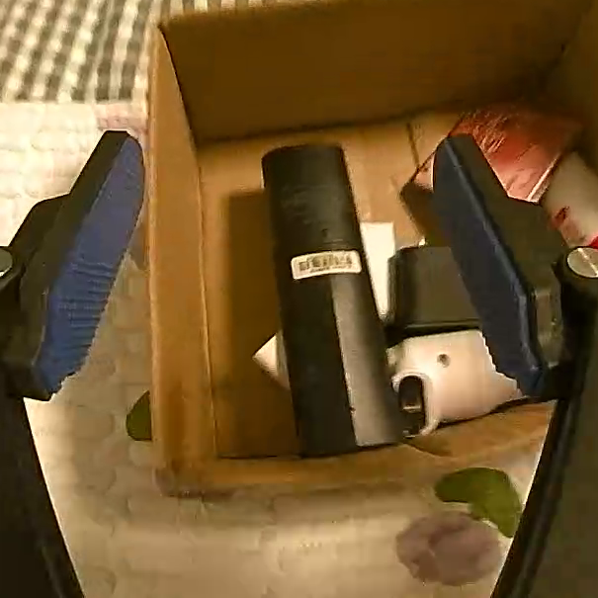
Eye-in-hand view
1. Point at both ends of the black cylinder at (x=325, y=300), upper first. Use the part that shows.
(x=300, y=144) and (x=349, y=454)
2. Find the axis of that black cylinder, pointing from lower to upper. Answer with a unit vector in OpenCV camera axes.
[-0.12, -0.93, 0.35]
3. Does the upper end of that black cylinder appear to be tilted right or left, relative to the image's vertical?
Left
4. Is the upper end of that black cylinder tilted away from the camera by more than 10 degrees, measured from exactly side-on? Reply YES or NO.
YES
